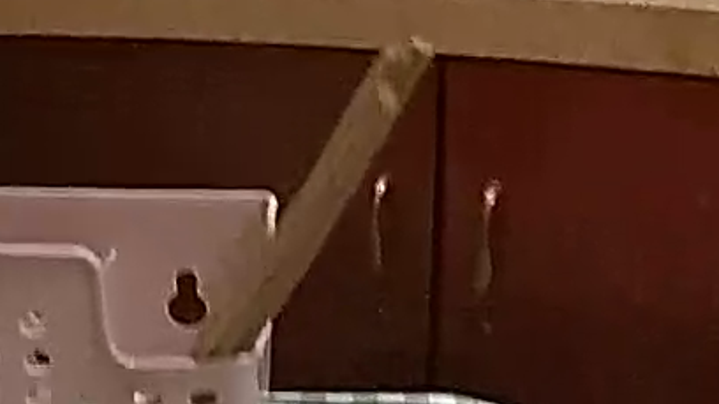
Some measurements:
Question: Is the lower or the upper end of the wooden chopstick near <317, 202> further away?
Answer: Lower

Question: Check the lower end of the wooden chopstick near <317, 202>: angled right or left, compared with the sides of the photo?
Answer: Left

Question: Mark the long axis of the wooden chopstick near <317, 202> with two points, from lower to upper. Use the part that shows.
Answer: <209, 364> and <419, 38>

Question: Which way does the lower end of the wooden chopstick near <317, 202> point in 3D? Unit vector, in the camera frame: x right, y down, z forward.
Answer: [-0.43, 0.61, 0.67]

